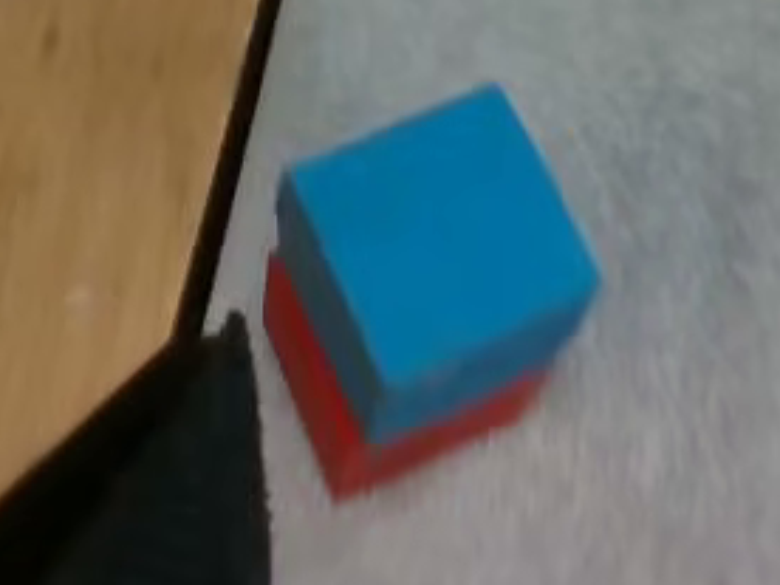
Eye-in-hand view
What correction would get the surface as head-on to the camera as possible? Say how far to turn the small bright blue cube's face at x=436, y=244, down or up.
Turn it 19 deg down
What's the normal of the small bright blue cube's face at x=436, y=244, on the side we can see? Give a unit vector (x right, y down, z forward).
x=0.05, y=-0.30, z=-0.95
